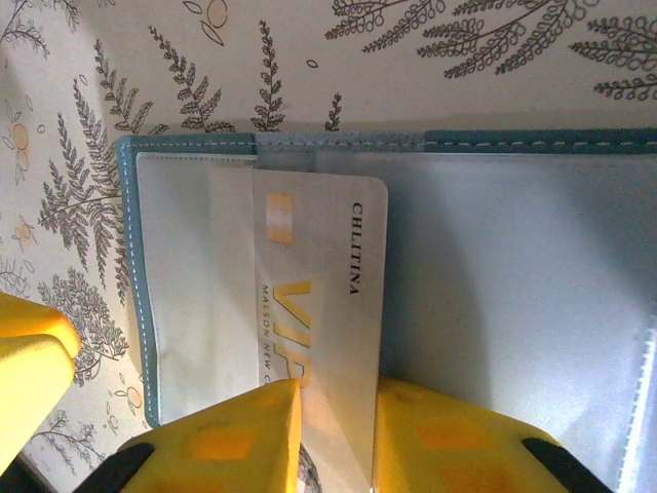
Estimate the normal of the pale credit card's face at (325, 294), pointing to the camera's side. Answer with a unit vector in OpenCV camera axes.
(-0.59, 0.16, -0.79)
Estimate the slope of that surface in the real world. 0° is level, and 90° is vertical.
5°
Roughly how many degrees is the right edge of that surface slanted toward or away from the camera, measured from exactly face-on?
38° toward
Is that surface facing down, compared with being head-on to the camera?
yes
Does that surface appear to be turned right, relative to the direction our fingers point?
no
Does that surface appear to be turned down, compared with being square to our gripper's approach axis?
no
